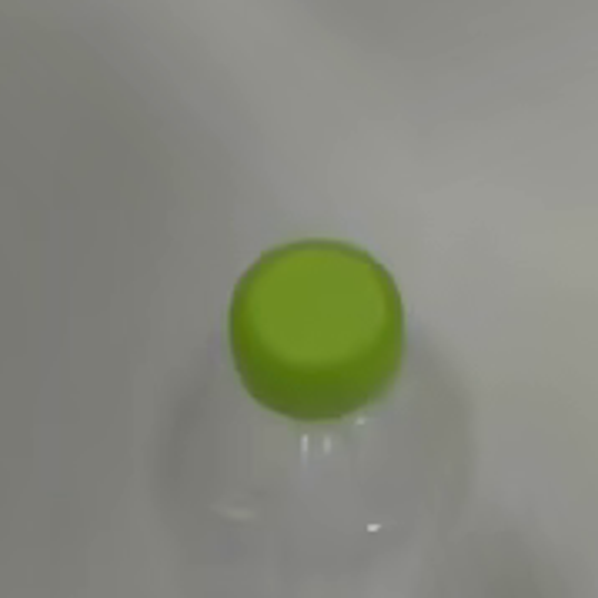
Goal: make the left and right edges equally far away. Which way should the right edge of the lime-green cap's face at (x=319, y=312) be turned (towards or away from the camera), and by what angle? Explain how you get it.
Normal (right, down, forward): [-0.03, -0.52, -0.86]
Result: Turn it 2° away from the camera
